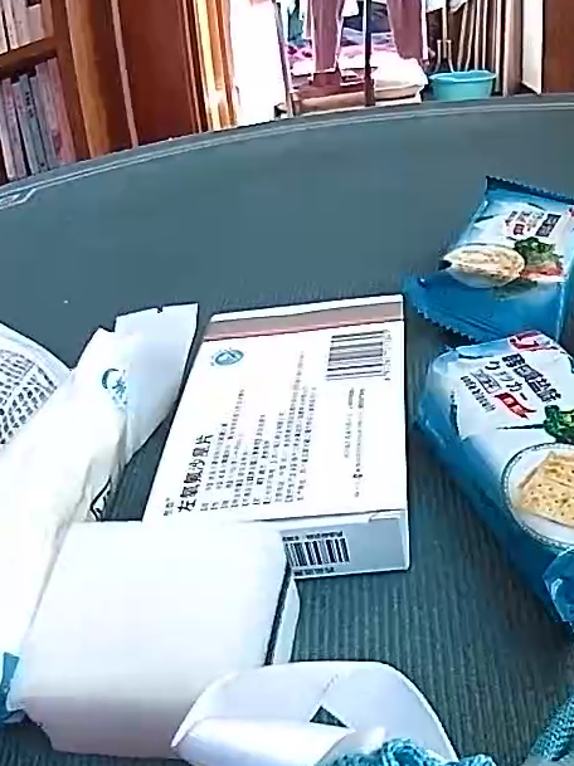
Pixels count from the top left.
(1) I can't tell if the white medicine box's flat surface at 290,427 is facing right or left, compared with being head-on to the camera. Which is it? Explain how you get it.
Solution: Normal (right, down, forward): x=-0.17, y=-0.83, z=-0.53
Result: Left
